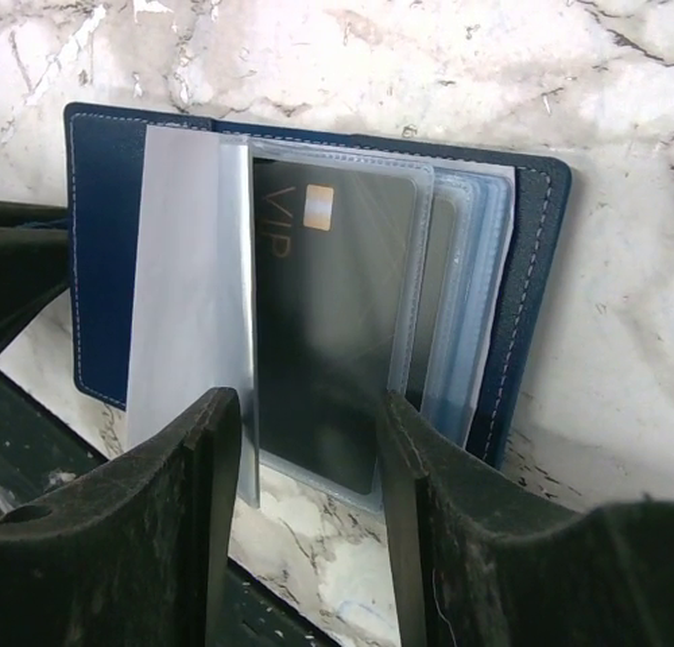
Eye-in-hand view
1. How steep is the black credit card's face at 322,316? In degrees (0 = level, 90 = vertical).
7°
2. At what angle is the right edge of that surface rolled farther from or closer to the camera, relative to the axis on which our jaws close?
27° closer to the camera
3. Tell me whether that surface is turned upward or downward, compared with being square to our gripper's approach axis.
Upward
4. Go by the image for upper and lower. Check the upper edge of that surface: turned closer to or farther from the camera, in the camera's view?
Closer to the camera
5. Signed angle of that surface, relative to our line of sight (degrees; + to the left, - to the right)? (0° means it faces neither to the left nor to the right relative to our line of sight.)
28
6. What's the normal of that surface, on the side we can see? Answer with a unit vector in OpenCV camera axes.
[-0.44, 0.24, -0.86]
